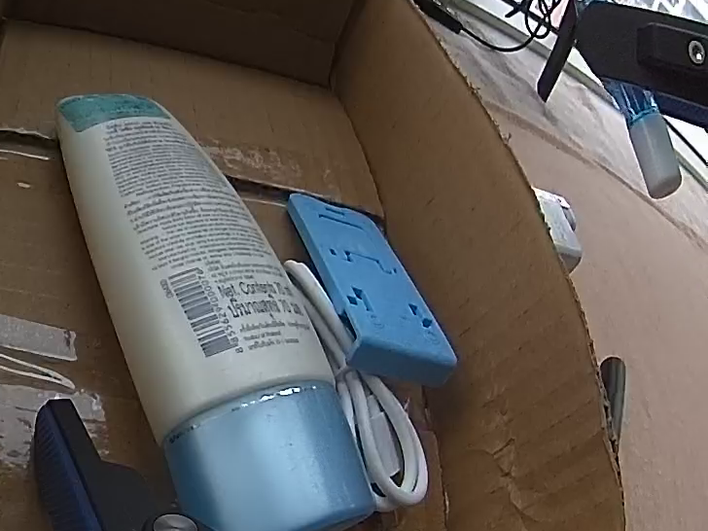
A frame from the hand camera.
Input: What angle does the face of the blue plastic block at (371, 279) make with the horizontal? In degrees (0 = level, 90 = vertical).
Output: 17°
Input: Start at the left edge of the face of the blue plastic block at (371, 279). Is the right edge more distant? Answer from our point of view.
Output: yes
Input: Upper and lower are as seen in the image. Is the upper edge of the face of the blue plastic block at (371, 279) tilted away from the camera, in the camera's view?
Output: yes
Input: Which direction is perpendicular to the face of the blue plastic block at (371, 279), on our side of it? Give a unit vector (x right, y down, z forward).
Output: x=0.43, y=-0.80, z=-0.42
